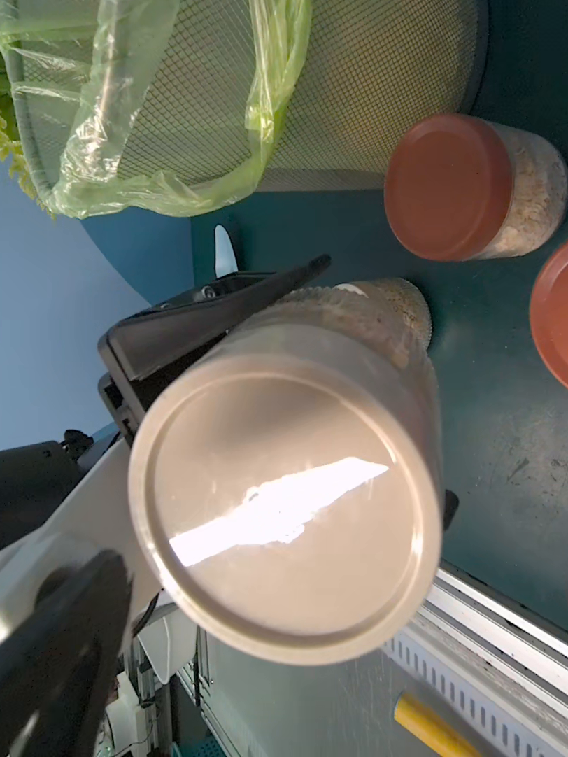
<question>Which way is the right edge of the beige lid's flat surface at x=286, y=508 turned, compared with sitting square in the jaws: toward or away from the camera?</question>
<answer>Toward.</answer>
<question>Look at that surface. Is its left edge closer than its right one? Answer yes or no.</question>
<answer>No.</answer>
